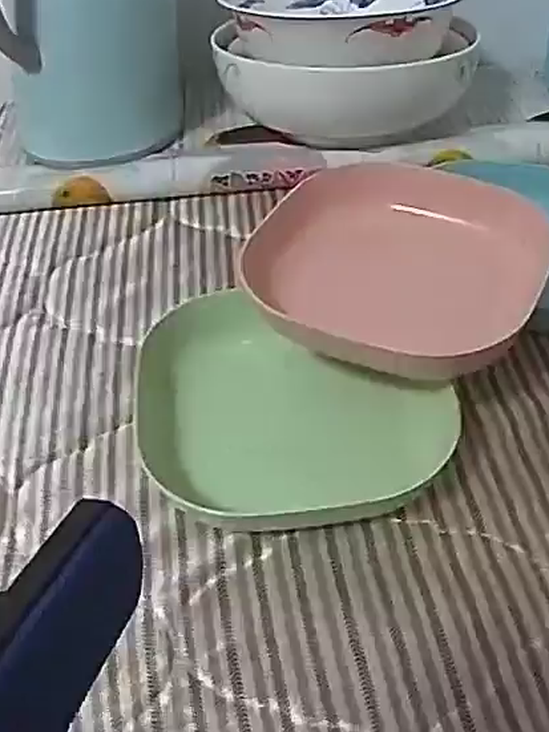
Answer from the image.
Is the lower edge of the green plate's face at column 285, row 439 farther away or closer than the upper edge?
Closer.

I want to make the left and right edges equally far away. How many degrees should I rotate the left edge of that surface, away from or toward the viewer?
Turn it 7 degrees toward the viewer.

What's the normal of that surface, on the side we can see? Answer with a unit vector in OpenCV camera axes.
x=-0.10, y=-0.69, z=-0.71

